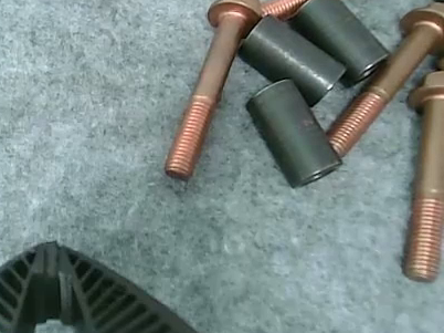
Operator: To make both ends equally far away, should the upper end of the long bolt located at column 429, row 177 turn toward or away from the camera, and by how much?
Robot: turn it toward the camera by 23 deg
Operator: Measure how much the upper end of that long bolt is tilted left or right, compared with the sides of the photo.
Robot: right by 2 deg
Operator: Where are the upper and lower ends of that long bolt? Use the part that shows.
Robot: column 432, row 71 and column 424, row 282
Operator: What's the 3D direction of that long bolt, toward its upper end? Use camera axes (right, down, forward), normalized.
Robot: x=0.16, y=-0.92, z=0.37
